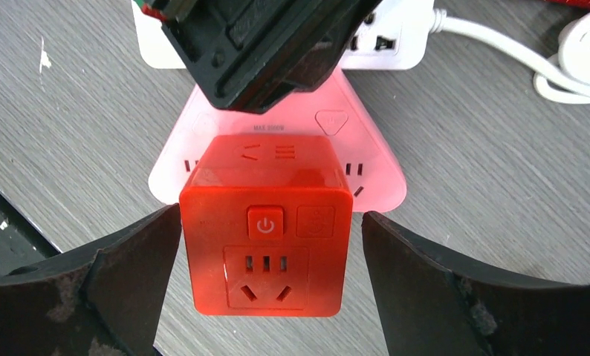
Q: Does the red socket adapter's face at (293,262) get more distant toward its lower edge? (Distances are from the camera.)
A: Yes
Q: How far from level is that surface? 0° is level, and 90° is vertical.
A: 13 degrees
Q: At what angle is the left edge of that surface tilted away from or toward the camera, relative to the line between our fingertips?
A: 2 degrees away from the camera
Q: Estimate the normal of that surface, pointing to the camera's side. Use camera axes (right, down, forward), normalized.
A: x=0.02, y=0.34, z=-0.94
